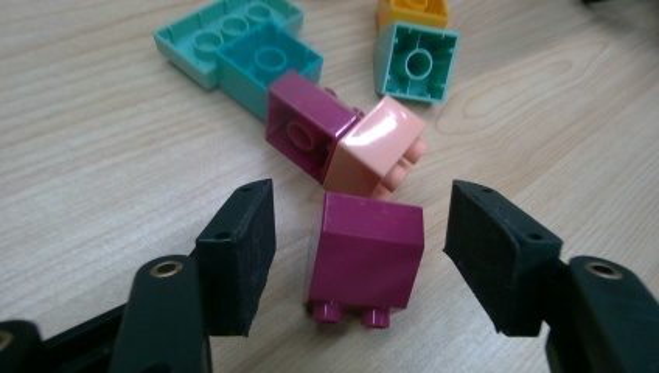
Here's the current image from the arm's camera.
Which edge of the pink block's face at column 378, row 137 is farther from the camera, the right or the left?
the right edge
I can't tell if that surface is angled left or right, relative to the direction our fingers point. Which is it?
right
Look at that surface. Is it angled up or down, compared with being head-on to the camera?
up
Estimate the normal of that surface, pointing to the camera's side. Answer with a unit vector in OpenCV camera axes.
[0.19, -0.44, -0.88]
